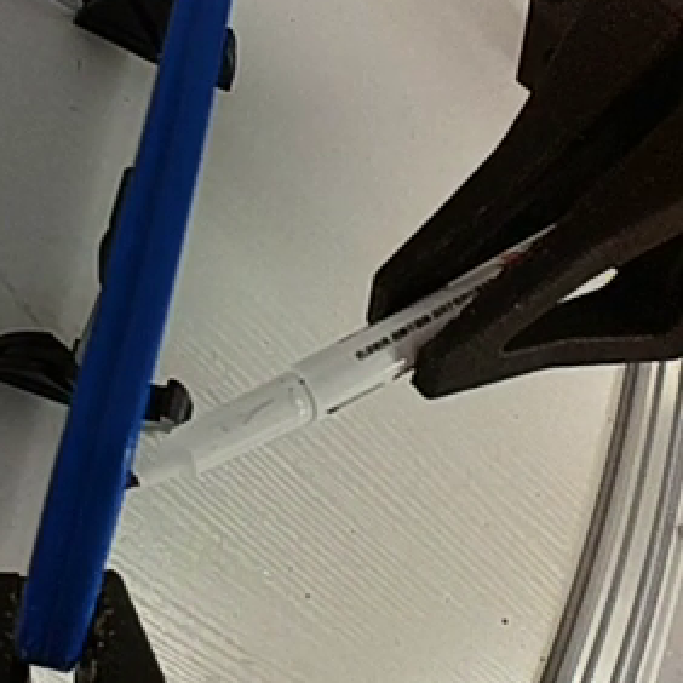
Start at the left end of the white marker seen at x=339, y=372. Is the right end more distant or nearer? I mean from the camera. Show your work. Ends: right x=534, y=246; left x=137, y=483
Axis, left to right (right, down, forward): x=0.81, y=-0.46, z=0.36
Result: more distant
